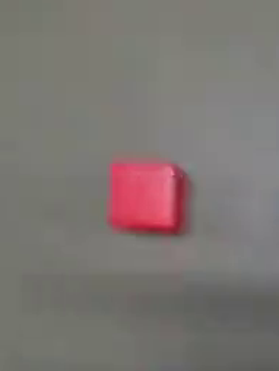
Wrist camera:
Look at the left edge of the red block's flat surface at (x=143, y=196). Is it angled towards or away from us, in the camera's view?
Away.
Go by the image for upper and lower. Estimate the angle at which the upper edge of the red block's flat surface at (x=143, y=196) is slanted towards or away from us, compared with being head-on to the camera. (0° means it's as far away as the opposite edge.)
Away by 5°.
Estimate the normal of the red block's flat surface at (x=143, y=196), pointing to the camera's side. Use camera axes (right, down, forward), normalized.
x=-0.25, y=-0.09, z=-0.96
